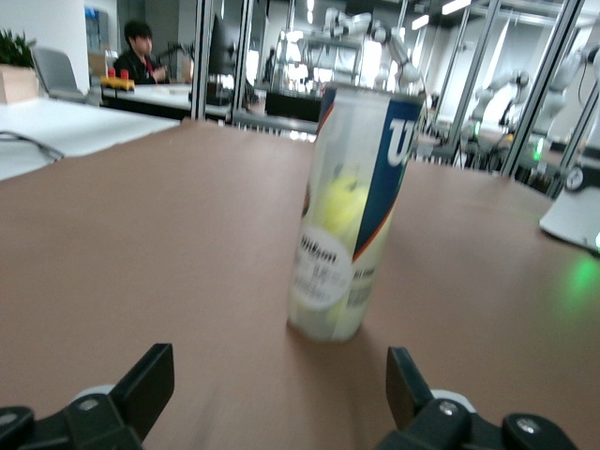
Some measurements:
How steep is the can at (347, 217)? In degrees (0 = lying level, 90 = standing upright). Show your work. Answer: Ends: upper (375, 88); lower (320, 341)
Axis, lower to upper (right, down, forward): x=0.15, y=-0.92, z=-0.37
Up: x=0.16, y=-0.92, z=-0.37
Result: 90 degrees.
